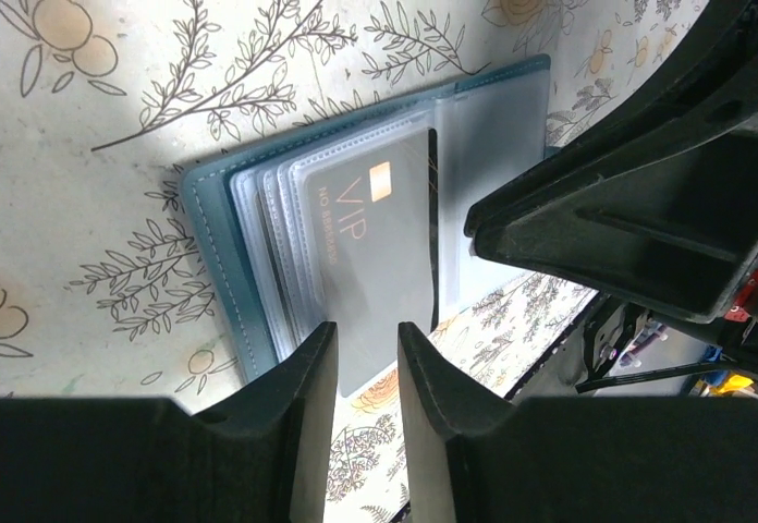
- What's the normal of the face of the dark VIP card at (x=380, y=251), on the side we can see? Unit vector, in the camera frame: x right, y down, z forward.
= x=0.65, y=0.34, z=-0.68
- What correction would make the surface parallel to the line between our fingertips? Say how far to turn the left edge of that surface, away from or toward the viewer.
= Turn it 41° away from the viewer.
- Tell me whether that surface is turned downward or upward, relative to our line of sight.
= Downward.
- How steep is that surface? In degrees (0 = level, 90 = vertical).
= 2°.
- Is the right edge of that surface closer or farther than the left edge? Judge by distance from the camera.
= Farther.
